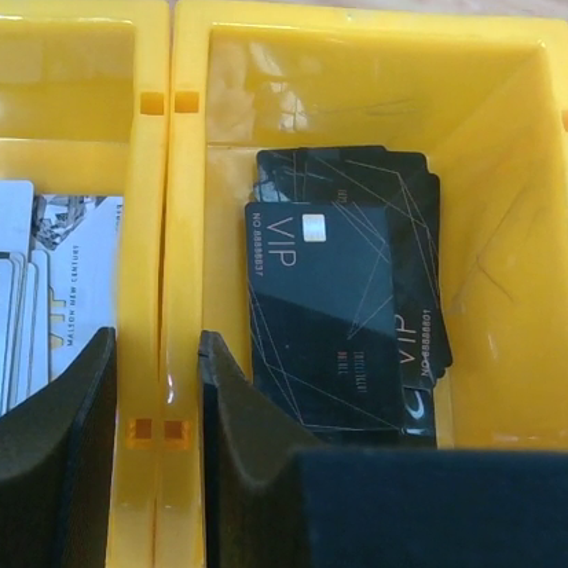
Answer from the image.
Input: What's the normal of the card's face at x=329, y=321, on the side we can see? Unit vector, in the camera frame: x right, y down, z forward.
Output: x=0.17, y=-0.25, z=-0.95
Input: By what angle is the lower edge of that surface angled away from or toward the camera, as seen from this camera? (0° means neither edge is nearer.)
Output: Toward the camera by 12°.
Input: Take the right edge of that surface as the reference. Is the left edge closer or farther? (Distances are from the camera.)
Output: Closer.
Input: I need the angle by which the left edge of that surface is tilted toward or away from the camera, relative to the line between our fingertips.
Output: Toward the camera by 1°.
